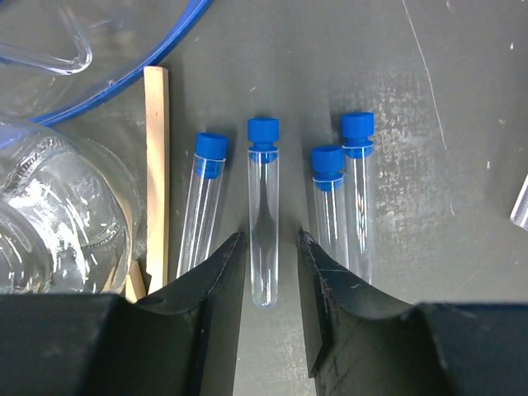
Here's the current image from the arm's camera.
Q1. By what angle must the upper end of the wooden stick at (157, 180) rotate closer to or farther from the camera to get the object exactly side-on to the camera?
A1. Turn it 17 degrees farther from the camera.

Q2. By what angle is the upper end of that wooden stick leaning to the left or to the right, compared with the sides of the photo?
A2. 0 degrees.

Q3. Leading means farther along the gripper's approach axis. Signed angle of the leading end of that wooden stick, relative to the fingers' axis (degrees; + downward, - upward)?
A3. -57

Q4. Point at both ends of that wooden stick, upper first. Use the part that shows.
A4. (159, 66) and (157, 291)

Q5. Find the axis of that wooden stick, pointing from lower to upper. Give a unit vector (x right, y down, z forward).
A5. (0.10, -0.95, -0.30)

